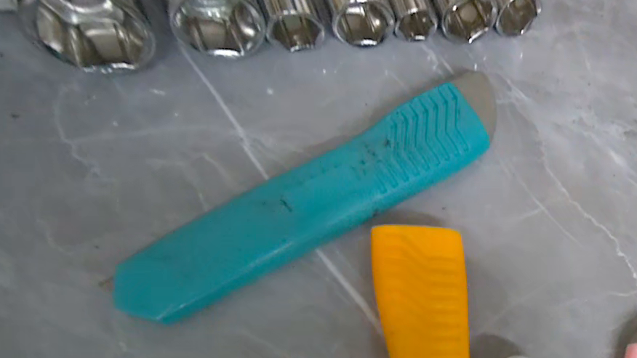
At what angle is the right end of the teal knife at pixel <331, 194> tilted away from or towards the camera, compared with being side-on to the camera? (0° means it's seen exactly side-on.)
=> 13 degrees away.
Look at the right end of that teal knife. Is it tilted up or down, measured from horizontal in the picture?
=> Up.
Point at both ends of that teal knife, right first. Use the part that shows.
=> <499, 102> and <120, 310>
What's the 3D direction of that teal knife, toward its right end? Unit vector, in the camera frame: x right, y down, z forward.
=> (0.84, -0.50, 0.20)
